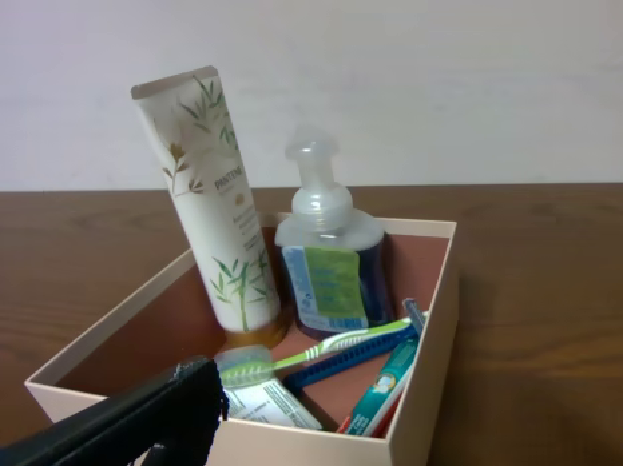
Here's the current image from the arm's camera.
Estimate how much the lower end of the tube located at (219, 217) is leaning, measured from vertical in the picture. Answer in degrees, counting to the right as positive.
18

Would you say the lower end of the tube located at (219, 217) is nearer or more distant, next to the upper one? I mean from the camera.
more distant

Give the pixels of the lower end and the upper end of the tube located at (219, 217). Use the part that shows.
(261, 350) and (173, 71)

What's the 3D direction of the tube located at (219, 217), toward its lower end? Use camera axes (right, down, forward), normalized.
(0.19, 0.90, 0.38)

